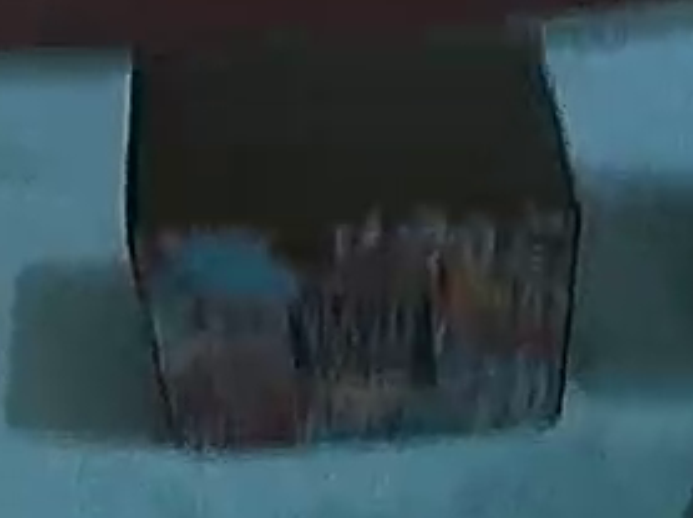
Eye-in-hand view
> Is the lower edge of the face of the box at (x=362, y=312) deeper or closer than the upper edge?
Deeper
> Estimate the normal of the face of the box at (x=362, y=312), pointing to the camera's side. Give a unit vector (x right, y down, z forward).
(0.08, 0.76, -0.64)
